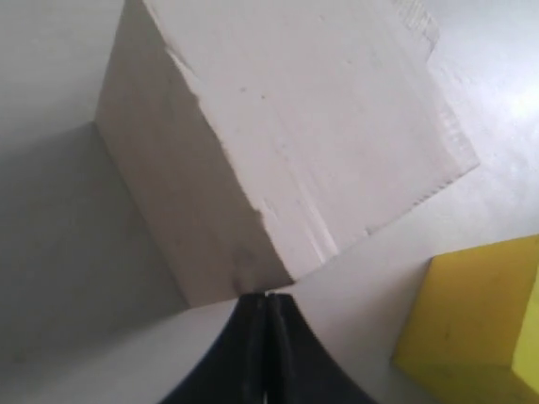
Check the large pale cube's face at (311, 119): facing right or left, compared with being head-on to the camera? right
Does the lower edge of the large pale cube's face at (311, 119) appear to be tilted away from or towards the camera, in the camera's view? towards
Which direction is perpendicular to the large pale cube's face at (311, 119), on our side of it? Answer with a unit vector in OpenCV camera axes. (0.45, -0.28, -0.85)
